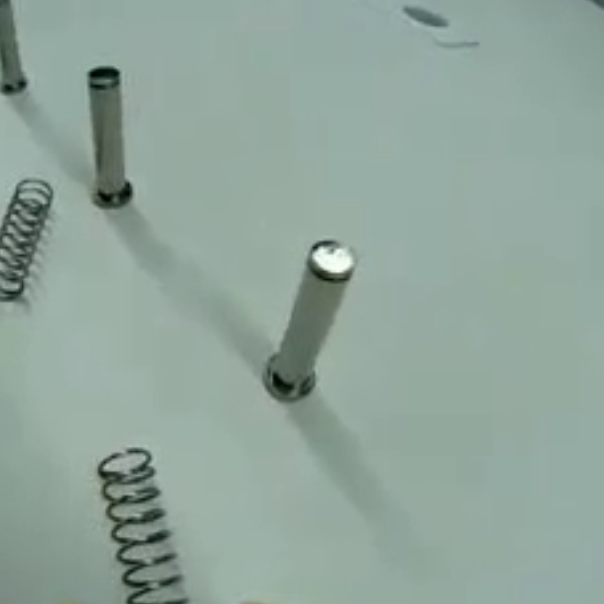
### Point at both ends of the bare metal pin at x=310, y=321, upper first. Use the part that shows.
x=338, y=242 and x=280, y=399

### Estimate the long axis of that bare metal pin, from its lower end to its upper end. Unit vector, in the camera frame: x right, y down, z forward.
(0.21, -0.62, -0.75)

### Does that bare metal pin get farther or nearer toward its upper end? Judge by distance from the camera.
Nearer

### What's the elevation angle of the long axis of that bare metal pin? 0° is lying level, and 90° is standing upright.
89 degrees

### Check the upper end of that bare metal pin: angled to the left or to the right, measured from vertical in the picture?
To the right

